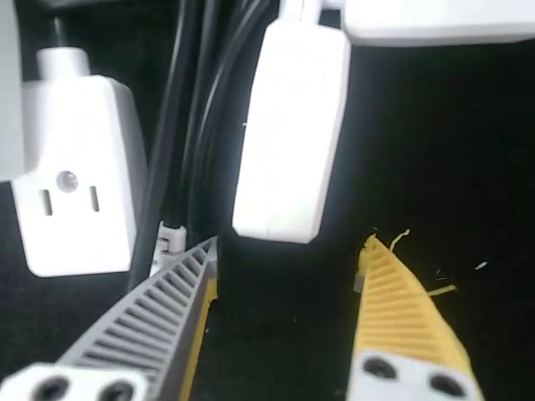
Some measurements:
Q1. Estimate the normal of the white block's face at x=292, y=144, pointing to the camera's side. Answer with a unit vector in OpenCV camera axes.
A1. (-0.03, 0.16, -0.99)

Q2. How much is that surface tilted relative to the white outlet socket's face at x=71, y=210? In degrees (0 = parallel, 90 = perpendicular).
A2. 5°

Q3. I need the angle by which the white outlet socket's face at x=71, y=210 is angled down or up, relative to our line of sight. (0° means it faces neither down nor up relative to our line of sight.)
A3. down by 16°

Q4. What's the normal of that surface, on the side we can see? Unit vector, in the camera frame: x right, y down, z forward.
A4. (0.03, 0.22, -0.97)

